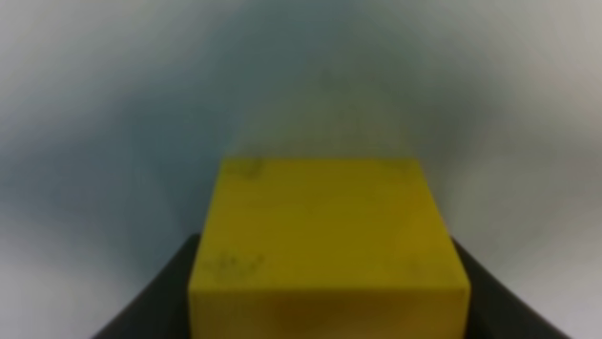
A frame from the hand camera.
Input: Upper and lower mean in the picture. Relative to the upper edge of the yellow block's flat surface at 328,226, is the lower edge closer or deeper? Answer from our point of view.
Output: closer
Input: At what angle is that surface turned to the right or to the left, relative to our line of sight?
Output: 4 degrees right
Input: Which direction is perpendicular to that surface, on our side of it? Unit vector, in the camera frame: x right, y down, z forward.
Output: (0.02, -0.84, -0.54)
